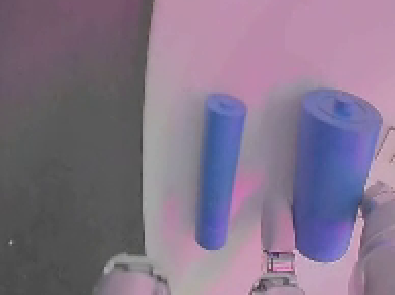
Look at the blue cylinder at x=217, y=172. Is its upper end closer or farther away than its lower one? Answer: Closer
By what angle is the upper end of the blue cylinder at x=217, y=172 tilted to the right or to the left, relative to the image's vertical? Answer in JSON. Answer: {"direction": "right", "degrees": 6}
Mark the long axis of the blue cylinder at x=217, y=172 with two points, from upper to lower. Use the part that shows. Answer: x=226, y=95 and x=211, y=249
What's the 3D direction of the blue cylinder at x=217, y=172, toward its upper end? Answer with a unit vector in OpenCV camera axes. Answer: x=0.07, y=-0.91, z=-0.42
